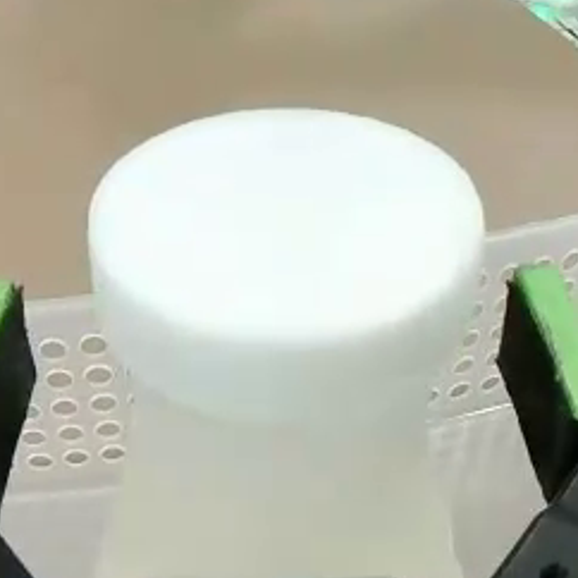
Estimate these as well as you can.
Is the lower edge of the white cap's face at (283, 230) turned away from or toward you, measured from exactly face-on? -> toward me
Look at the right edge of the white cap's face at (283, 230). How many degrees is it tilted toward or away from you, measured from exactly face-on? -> 1° away from me
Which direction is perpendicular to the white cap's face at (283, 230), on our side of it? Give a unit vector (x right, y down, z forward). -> (0.01, -0.73, -0.68)
